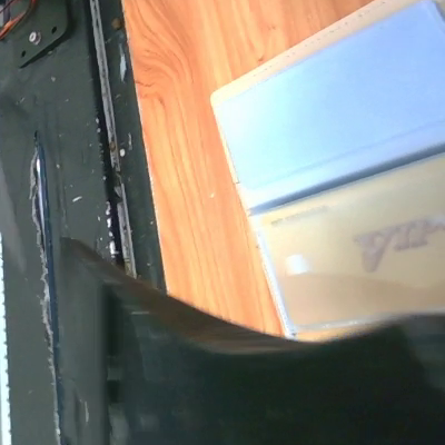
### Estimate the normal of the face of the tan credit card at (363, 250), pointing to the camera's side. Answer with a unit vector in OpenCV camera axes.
(-0.47, -0.14, -0.87)

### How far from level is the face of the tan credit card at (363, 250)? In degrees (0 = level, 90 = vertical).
1 degree

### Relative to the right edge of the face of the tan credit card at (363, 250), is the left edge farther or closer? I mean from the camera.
farther

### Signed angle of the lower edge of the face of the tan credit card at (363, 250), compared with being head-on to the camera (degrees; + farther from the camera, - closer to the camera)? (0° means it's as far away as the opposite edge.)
-6

